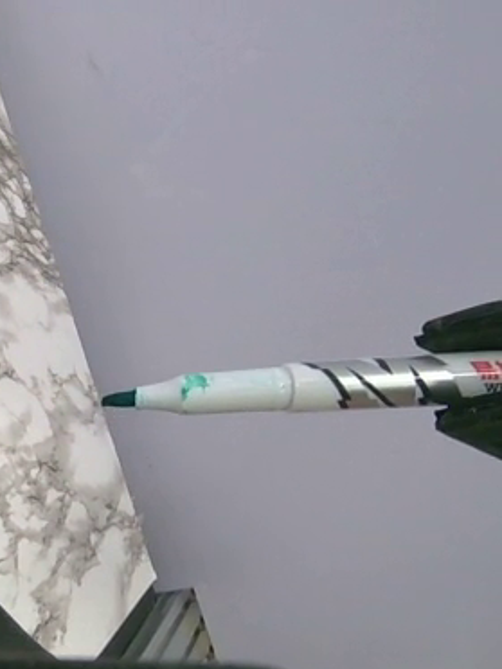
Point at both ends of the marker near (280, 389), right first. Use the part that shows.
(501, 377) and (103, 399)
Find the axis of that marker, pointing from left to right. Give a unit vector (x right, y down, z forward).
(0.97, -0.05, 0.22)
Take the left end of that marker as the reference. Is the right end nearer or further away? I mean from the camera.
further away
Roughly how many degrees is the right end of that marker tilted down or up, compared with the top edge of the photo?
3° up
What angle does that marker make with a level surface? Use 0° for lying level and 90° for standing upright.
65°
